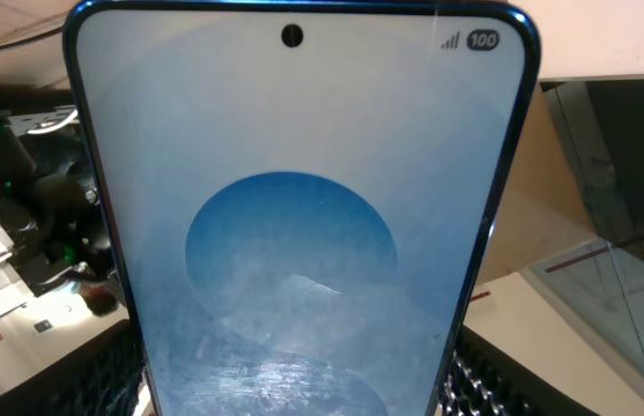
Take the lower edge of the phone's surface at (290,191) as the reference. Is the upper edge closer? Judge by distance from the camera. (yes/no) yes
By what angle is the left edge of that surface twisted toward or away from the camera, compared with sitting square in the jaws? 2 degrees away
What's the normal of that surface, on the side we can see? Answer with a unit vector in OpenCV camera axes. (0.03, 0.42, -0.91)
